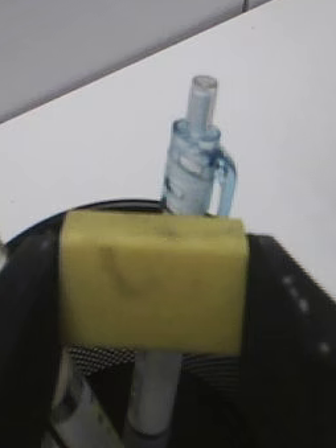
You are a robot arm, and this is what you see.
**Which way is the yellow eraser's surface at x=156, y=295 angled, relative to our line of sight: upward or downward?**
down

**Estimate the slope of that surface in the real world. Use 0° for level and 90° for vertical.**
58 deg

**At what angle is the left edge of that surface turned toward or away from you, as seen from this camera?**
away by 3 deg

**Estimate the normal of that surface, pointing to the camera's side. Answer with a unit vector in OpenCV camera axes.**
x=-0.03, y=0.43, z=-0.90

